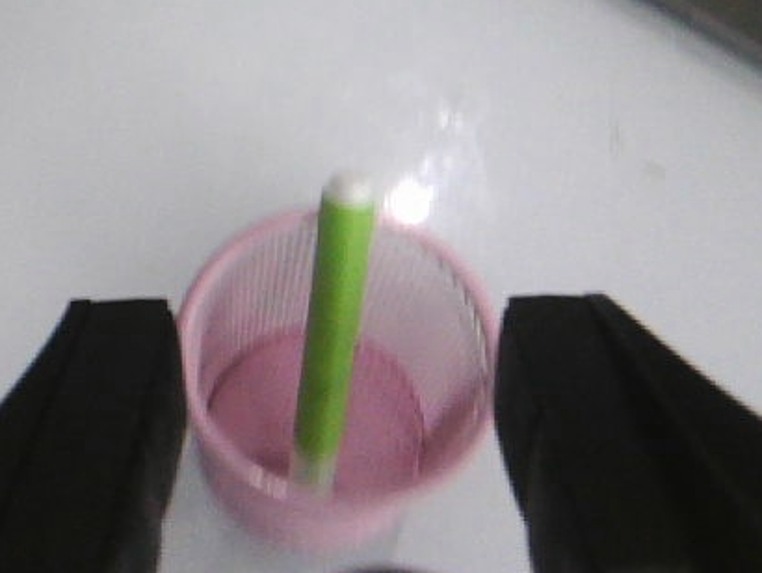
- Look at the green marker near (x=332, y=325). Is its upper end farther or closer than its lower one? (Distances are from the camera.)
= Closer.
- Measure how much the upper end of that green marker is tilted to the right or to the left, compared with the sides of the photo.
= 8 deg right.
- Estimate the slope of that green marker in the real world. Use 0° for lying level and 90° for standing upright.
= 55 deg.
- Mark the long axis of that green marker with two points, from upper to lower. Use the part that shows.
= (x=352, y=174) and (x=309, y=490)
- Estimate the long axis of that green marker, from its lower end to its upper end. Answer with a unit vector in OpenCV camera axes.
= (0.14, -0.84, -0.52)
